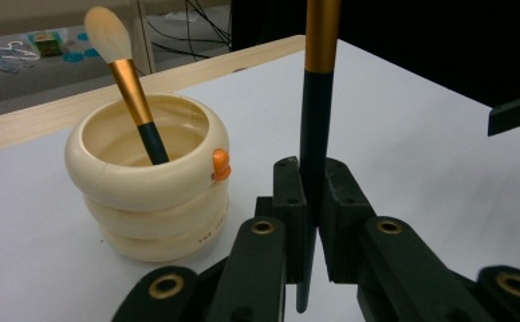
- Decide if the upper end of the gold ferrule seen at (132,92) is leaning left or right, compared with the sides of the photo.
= Left
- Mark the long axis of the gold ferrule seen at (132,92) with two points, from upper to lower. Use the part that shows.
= (118,59) and (145,123)
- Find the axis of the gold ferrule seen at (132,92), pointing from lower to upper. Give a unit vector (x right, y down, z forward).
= x=-0.31, y=-0.93, z=-0.20
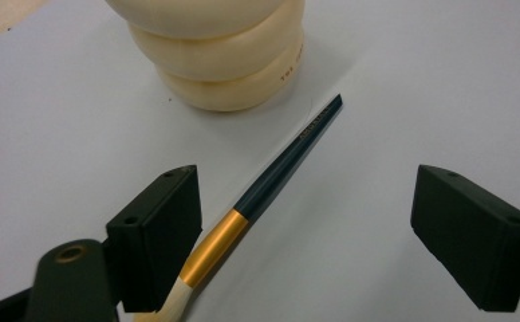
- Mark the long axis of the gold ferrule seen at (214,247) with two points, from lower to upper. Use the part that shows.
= (184,281) and (241,215)
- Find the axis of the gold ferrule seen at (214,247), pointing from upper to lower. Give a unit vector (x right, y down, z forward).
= x=-0.66, y=0.73, z=-0.18
